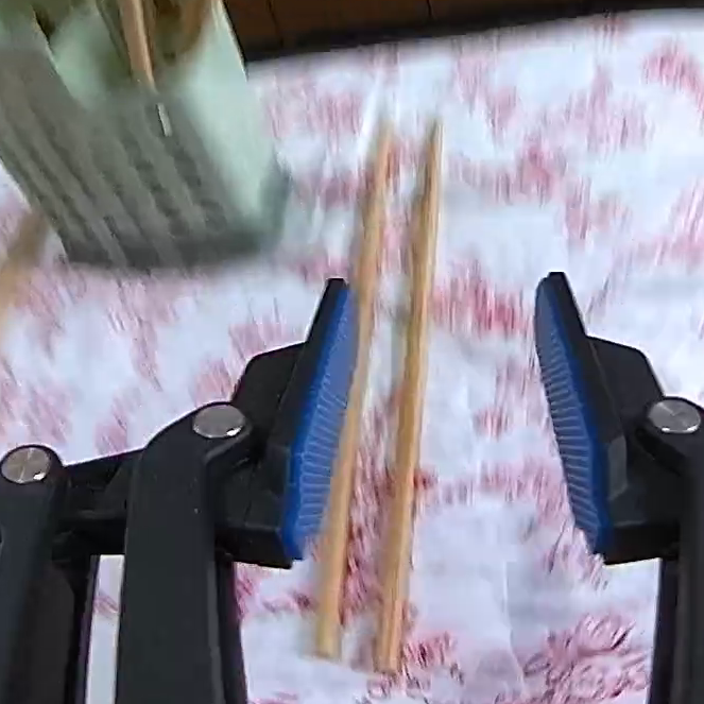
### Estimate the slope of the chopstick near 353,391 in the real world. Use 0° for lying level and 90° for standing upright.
0 degrees.

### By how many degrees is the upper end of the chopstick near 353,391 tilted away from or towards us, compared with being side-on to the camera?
Away by 31 degrees.

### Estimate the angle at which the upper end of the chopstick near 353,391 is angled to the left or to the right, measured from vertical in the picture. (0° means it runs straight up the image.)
Right by 7 degrees.

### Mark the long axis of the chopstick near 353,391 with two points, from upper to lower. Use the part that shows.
388,120 and 327,657

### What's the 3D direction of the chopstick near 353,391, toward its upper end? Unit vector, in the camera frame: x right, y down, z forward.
(0.12, -0.86, 0.49)

